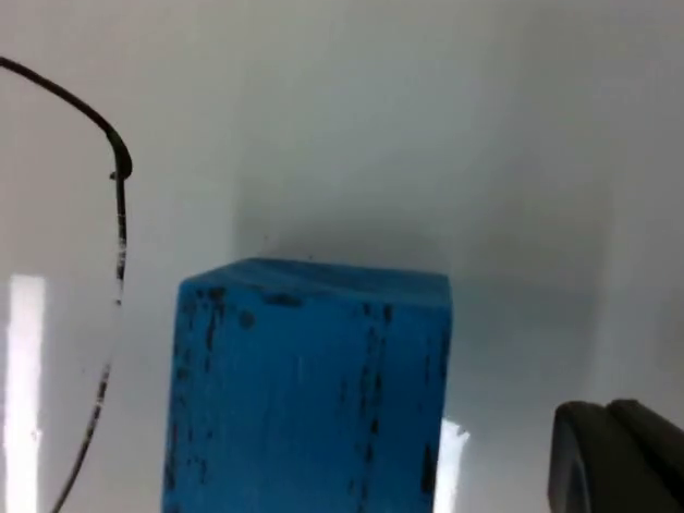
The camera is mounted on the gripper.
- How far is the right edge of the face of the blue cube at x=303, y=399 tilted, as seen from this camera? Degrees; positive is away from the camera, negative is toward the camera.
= -11
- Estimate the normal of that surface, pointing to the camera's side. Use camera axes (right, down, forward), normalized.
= x=-0.13, y=0.05, z=-0.99
